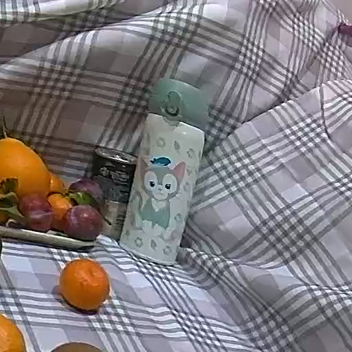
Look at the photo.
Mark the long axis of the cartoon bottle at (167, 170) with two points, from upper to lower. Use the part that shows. (180, 81) and (148, 259)
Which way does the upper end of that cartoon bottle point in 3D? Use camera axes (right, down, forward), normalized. [0.25, -0.97, -0.05]
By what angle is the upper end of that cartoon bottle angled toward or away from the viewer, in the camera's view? 3 deg toward
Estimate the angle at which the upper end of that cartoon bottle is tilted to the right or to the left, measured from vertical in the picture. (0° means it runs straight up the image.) 10 deg right
